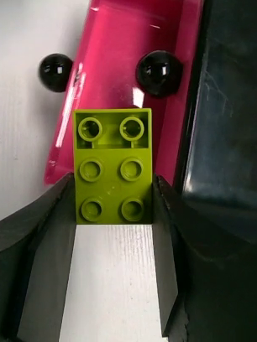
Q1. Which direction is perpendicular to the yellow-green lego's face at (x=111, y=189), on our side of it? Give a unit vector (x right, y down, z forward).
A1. [0.04, 0.07, -1.00]

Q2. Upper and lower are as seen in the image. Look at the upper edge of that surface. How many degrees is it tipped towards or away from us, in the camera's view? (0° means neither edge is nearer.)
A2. 7° towards

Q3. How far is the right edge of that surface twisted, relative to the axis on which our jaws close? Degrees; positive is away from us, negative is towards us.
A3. 3

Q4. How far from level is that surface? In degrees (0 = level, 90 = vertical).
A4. 7°

